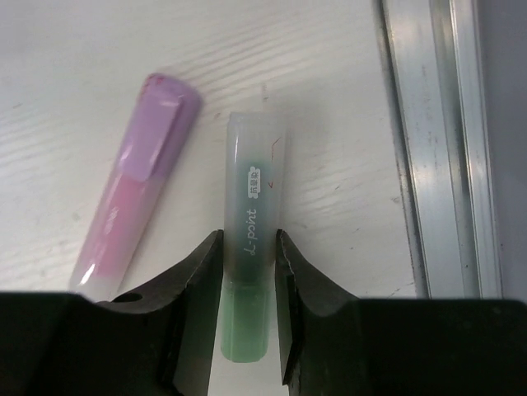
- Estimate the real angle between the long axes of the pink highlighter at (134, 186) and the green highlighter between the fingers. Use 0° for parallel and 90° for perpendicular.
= 26 degrees
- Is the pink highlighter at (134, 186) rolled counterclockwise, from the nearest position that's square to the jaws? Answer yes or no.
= No
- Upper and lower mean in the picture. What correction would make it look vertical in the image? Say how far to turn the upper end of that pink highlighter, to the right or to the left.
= Turn it to the left by 21 degrees
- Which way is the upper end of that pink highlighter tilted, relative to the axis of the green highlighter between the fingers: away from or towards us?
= Towards us
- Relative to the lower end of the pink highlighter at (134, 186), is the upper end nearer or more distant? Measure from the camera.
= Nearer
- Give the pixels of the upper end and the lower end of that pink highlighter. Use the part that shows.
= (176, 79) and (90, 299)
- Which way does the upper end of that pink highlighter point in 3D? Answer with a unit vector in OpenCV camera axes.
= (0.47, -0.82, -0.33)
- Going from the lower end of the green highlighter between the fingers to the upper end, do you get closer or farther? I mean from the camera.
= Closer
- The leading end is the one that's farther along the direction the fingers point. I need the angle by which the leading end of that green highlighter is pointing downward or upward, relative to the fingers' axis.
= Upward by 49 degrees
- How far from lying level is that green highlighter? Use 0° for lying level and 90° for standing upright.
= 7 degrees
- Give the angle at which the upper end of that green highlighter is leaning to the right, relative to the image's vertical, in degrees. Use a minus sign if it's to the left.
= 5
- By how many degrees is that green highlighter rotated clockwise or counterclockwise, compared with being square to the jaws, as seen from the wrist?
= Clockwise by 6 degrees
